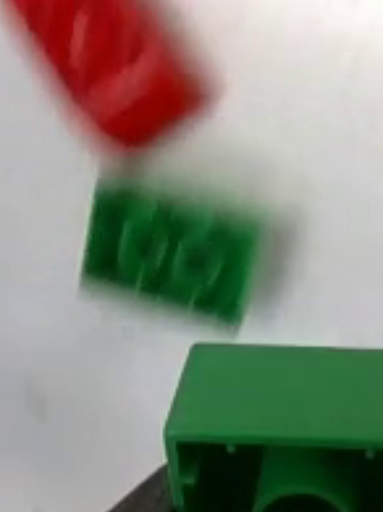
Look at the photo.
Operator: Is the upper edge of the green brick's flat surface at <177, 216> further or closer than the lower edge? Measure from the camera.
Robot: closer
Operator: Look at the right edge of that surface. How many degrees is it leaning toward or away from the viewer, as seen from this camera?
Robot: toward by 24 degrees
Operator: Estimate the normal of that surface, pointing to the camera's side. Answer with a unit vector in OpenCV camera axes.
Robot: (-0.38, 0.17, -0.91)
